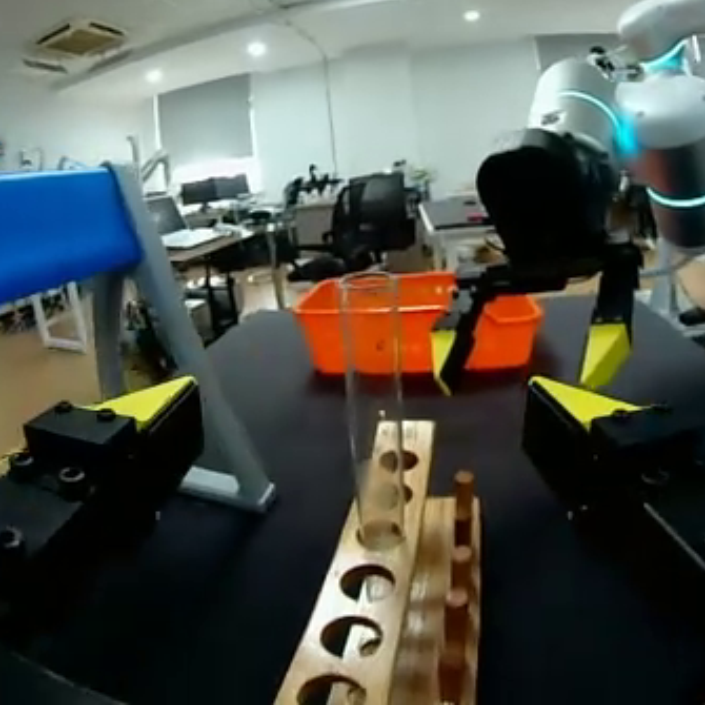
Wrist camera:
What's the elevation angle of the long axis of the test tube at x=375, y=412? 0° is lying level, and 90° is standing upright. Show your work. Ends: upper x=364, y=272; lower x=387, y=550
Axis, lower to upper (right, down, forward): x=-0.08, y=-0.91, z=-0.41
Up: x=-0.10, y=-0.92, z=-0.39
Result: 89 degrees.
